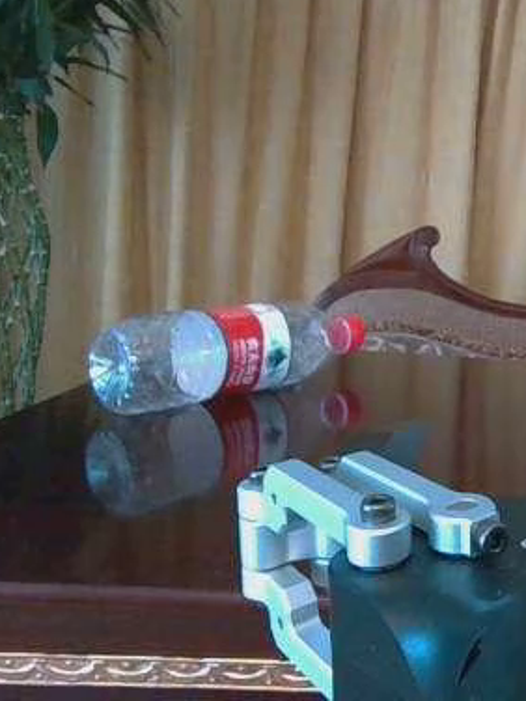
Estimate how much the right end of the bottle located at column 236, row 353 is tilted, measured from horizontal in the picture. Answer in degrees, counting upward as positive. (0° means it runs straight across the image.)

8

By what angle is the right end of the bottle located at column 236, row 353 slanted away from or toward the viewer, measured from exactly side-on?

35 deg away

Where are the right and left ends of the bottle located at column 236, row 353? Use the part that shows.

column 364, row 334 and column 89, row 374

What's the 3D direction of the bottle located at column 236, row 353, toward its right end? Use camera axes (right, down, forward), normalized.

x=0.80, y=-0.11, z=0.59

